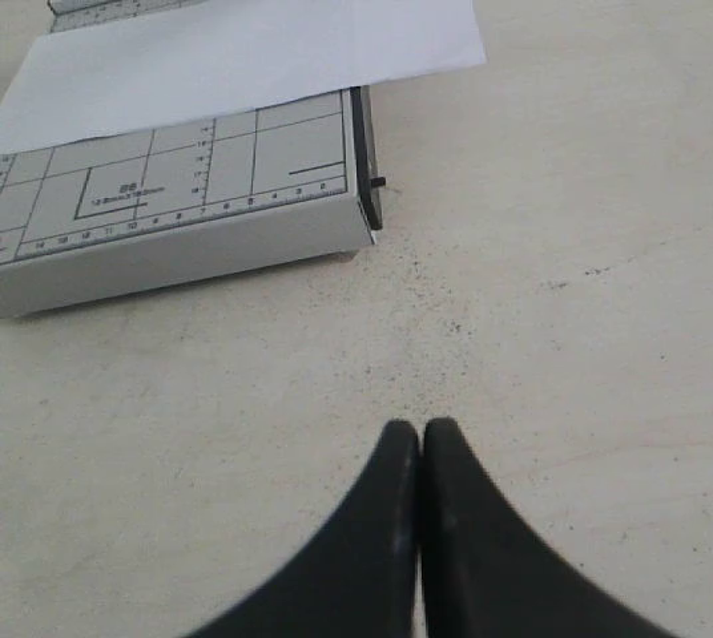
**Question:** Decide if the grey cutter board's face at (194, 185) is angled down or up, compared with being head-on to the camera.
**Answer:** Up.

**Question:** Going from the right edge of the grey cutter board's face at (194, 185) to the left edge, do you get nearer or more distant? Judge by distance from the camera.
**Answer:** More distant.

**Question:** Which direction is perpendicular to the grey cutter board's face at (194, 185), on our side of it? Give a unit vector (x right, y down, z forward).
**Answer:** [-0.27, -0.54, -0.80]

